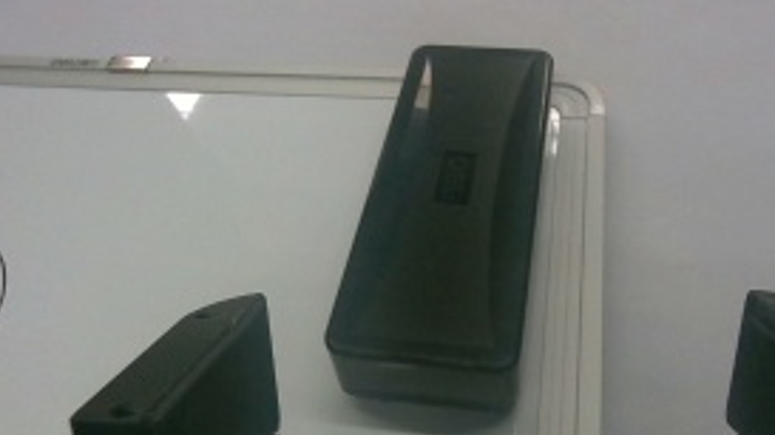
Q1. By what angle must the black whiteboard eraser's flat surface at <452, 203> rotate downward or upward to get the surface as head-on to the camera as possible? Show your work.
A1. Normal (right, down, forward): (-0.13, -0.65, -0.75)
Result: turn it down by 42 degrees

